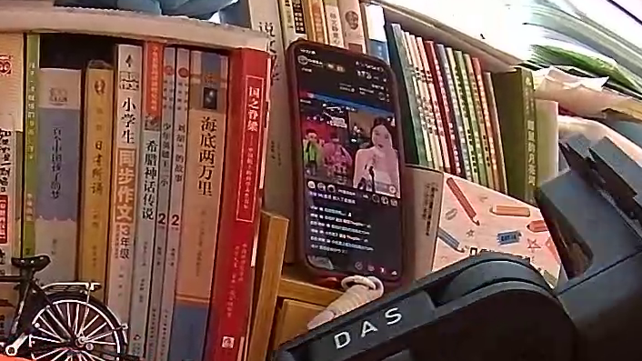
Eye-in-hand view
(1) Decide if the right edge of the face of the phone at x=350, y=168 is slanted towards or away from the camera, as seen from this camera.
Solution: Away
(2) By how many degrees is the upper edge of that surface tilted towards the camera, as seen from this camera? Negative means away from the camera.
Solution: -16
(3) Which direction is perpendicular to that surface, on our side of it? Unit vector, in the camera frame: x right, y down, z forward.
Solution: x=0.36, y=-0.24, z=-0.90
